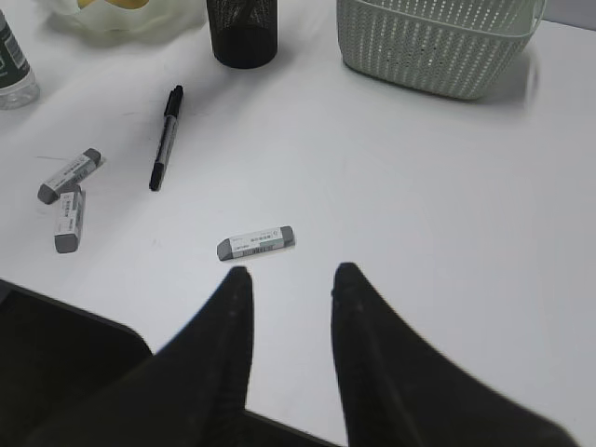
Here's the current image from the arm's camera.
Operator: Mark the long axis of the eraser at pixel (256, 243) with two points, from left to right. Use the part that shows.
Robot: (216, 251) and (294, 235)
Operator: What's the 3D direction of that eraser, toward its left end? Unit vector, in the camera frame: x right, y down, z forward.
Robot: [-0.96, 0.19, -0.19]
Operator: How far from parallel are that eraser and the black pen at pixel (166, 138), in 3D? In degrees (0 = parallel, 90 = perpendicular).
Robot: 75 degrees
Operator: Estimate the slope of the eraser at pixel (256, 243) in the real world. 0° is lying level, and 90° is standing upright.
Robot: 1 degree
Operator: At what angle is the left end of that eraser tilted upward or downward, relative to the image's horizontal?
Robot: down by 11 degrees
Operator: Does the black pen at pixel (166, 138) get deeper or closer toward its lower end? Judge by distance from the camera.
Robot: closer
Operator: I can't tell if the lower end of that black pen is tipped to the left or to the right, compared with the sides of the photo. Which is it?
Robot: left
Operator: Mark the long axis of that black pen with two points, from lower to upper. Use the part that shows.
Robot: (154, 191) and (178, 85)
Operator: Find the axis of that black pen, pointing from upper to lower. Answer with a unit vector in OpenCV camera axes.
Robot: [-0.01, 0.85, -0.53]
